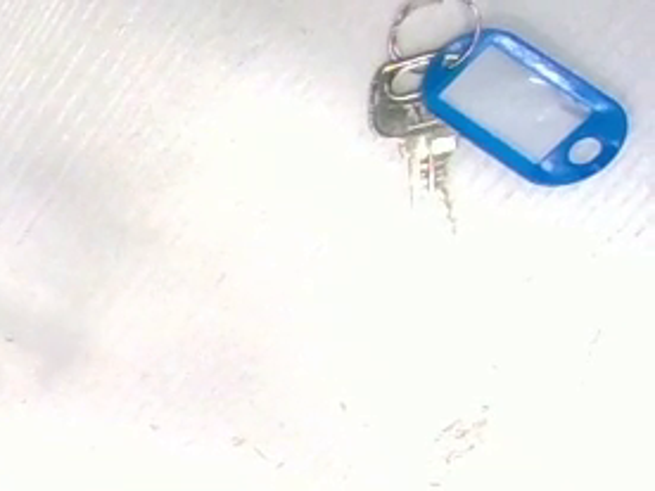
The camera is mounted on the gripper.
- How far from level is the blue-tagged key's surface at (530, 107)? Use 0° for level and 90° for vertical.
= 4 degrees
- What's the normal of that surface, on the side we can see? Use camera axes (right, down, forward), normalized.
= x=0.02, y=0.03, z=-1.00
